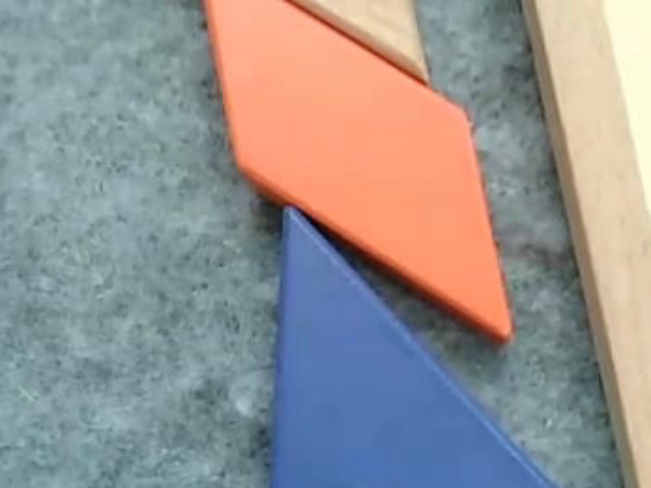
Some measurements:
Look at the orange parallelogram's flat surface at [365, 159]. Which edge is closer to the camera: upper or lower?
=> Lower
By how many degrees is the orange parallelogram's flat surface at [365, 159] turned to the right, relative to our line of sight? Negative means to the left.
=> -4
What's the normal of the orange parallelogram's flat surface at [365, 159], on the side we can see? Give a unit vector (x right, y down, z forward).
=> x=-0.12, y=-0.27, z=-0.95
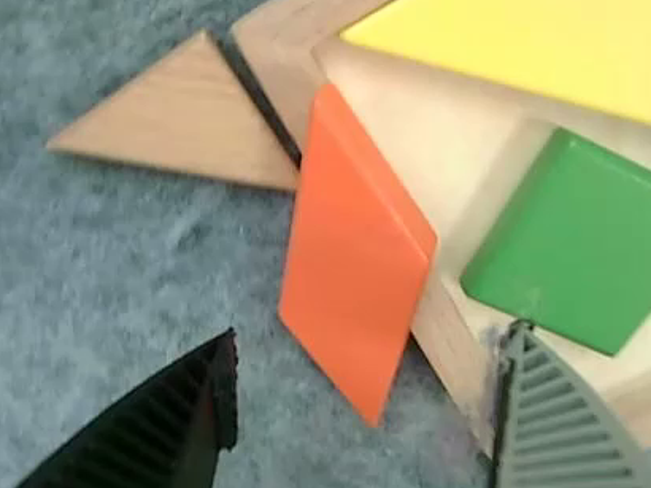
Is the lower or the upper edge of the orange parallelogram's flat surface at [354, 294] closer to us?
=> Upper
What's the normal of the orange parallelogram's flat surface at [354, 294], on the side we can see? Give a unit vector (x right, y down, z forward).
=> x=-0.36, y=0.52, z=-0.78
